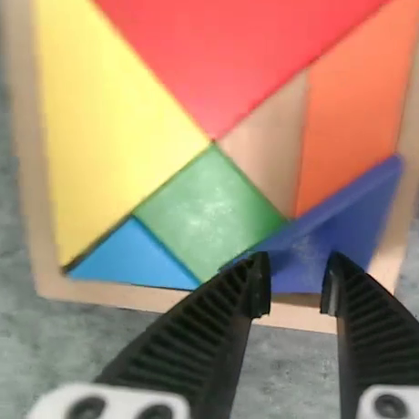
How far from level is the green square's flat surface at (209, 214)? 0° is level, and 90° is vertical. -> 1°
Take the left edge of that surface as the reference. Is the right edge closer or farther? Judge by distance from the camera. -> closer
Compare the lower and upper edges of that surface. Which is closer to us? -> upper
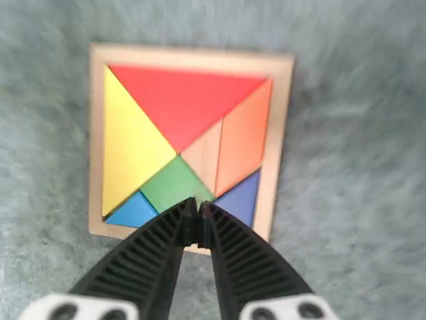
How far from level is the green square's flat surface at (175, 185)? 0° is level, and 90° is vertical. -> 1°
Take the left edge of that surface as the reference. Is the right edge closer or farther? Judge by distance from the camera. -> closer
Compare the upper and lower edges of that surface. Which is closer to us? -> upper
